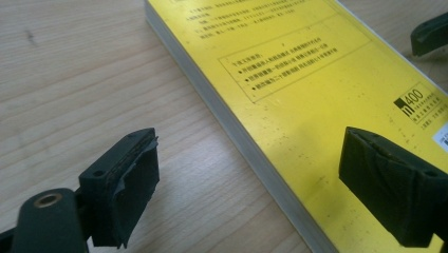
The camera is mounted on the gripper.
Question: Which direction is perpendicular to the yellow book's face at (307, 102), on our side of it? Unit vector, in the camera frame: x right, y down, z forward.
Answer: (0.16, -0.45, -0.88)

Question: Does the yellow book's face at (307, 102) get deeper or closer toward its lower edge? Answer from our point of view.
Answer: Closer

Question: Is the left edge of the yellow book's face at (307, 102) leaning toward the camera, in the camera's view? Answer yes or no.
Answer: Yes

